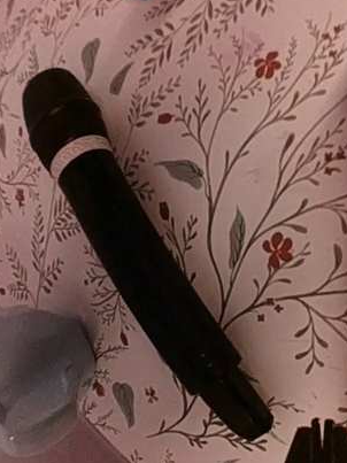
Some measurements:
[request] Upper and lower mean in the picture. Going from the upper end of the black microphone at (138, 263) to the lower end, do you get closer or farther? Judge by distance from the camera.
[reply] Closer
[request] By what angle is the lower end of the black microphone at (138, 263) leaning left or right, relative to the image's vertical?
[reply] Right by 31°
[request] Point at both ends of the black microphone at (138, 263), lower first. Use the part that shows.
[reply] (261, 436) and (40, 72)
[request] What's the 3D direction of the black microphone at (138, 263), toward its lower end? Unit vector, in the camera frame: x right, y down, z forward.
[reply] (0.53, 0.82, -0.22)
